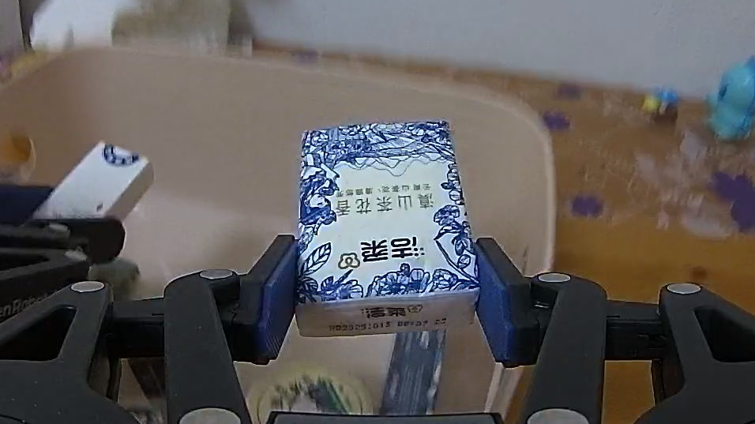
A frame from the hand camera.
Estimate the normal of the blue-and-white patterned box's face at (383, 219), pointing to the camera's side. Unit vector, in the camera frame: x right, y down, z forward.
x=-0.07, y=-0.60, z=-0.79
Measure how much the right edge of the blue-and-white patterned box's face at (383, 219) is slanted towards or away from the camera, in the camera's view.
4° towards
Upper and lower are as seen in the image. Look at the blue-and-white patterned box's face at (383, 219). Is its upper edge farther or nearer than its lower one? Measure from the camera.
Farther
